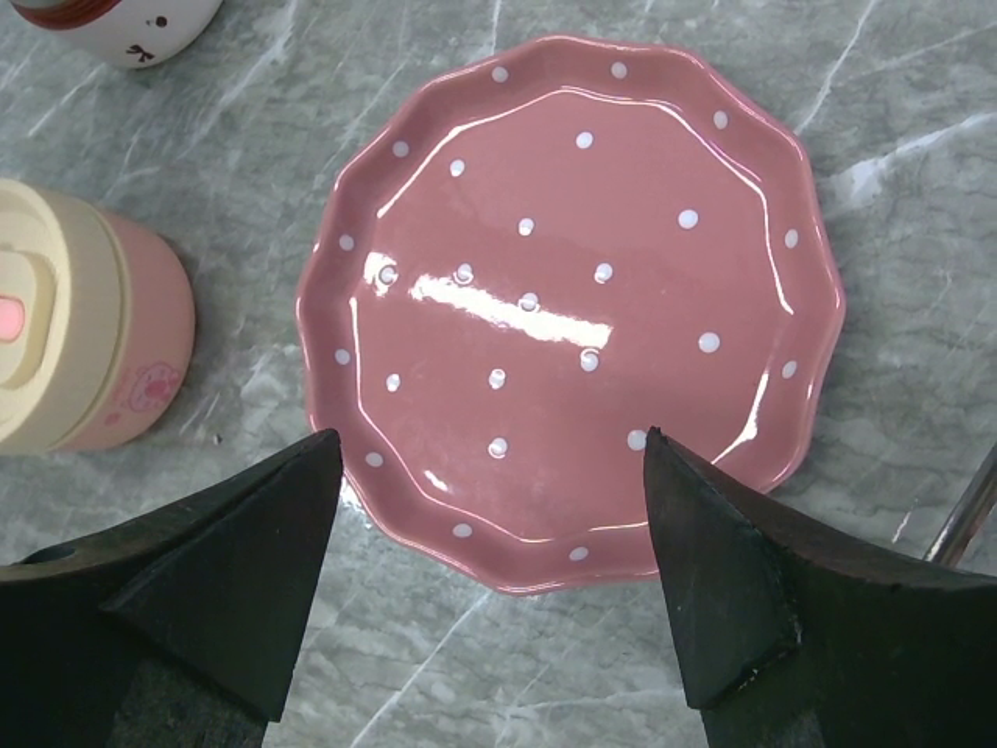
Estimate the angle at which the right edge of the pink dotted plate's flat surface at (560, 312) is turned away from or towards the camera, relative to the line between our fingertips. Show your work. Normal (right, down, forward): [-0.35, -0.09, -0.93]
Line between the fingertips: [1.00, 0.00, -0.03]
Result: 19 deg towards the camera
